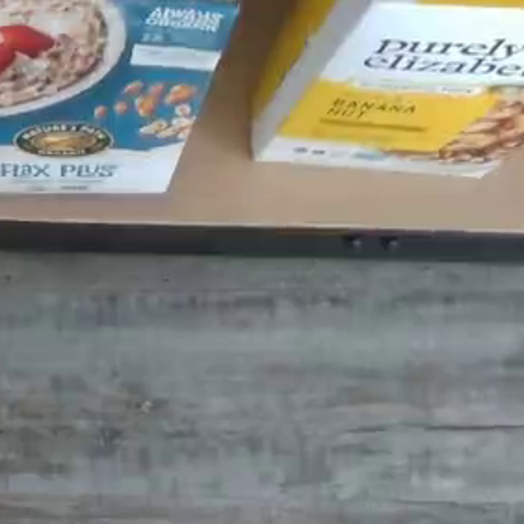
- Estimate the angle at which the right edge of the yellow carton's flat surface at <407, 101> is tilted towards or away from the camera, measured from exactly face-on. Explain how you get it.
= Normal (right, down, forward): x=-0.04, y=0.97, z=-0.26
Result: 0°
